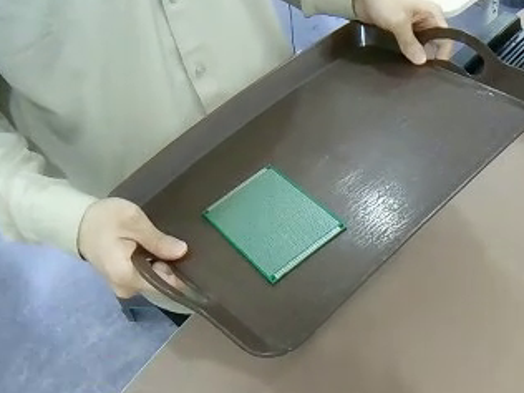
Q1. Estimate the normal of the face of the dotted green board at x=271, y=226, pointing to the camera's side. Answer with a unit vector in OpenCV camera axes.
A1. [-0.27, -0.66, -0.70]

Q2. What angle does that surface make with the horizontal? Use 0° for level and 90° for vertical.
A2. 3°

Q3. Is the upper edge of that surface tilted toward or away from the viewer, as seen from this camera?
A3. away from the viewer

